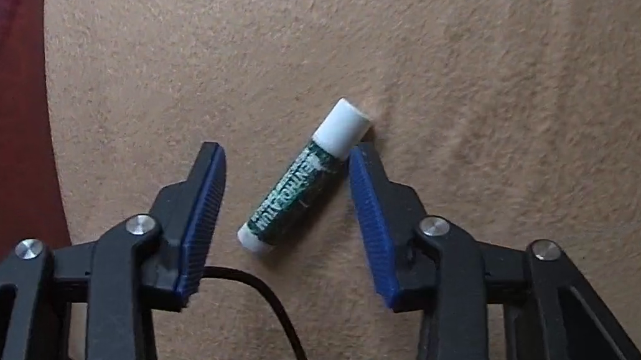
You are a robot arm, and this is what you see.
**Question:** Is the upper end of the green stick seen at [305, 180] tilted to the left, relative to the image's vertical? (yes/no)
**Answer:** No.

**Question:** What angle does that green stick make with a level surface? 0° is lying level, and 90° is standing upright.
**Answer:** 4°.

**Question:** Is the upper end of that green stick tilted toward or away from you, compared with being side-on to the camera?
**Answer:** Toward.

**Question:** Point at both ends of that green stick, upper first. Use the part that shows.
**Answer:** [359, 108] and [248, 251]

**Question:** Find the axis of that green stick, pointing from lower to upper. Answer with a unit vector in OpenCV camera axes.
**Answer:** [0.59, -0.78, -0.18]

